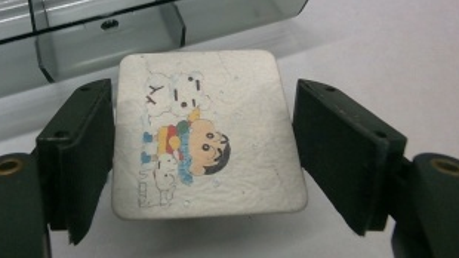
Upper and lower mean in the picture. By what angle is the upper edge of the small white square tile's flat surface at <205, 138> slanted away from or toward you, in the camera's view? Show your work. Normal (right, down, forward): [0.15, -0.33, -0.93]
Result: 18° away.
